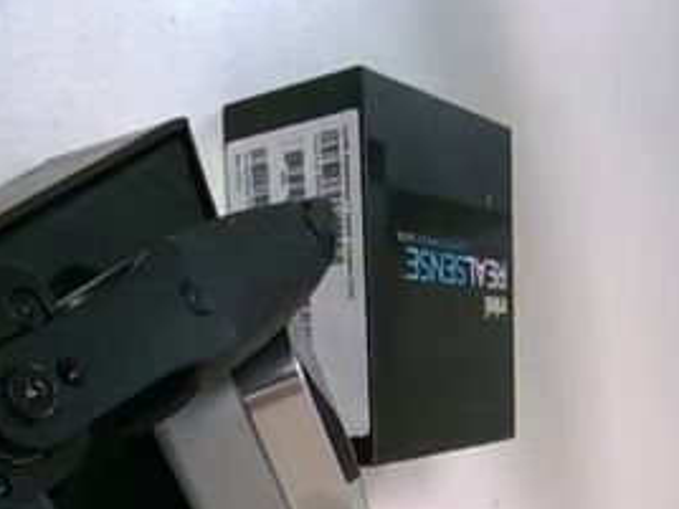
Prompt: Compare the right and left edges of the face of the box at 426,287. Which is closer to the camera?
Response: the left edge

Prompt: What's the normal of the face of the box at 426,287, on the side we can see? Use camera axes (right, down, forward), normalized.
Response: x=0.86, y=-0.09, z=-0.50

